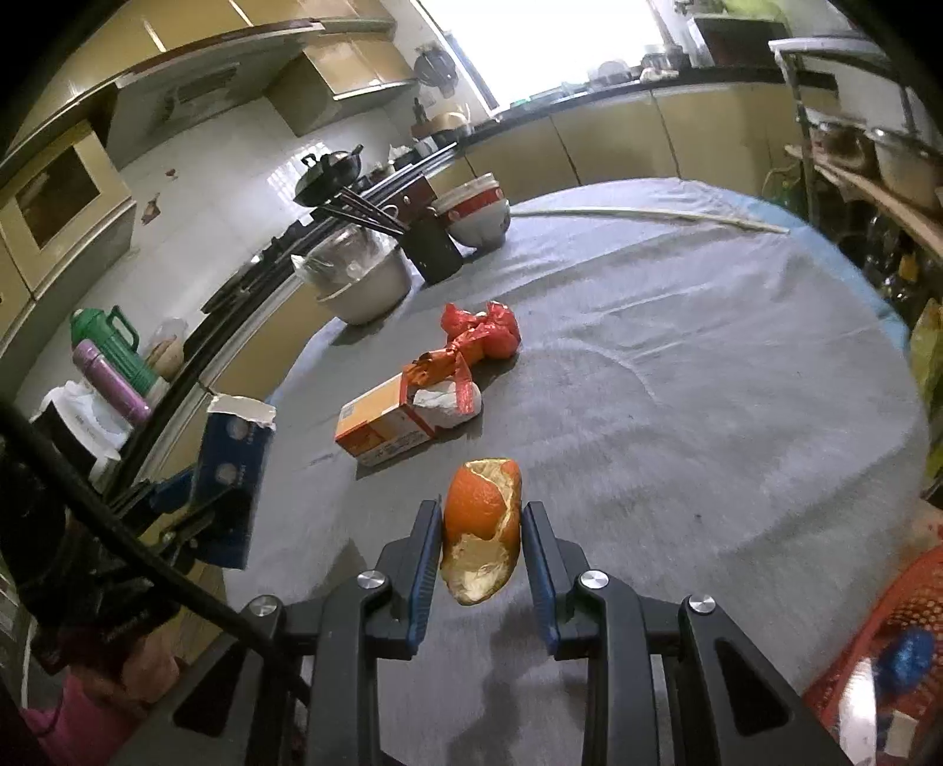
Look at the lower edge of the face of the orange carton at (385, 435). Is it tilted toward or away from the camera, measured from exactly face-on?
Away
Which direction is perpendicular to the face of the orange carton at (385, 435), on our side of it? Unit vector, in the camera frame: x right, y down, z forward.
[0.07, 0.59, -0.80]
